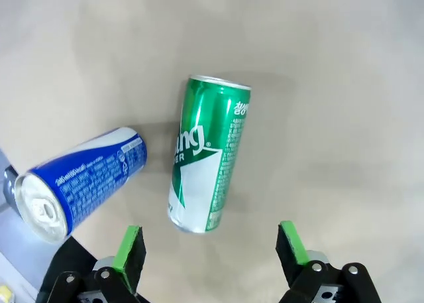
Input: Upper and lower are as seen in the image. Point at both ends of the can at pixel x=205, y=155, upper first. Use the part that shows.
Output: x=221, y=79 and x=190, y=232
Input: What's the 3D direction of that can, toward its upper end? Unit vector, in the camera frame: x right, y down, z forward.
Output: x=0.20, y=-0.94, z=-0.29
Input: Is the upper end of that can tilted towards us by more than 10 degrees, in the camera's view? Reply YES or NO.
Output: YES
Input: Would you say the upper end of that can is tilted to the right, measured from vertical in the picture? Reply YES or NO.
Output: YES
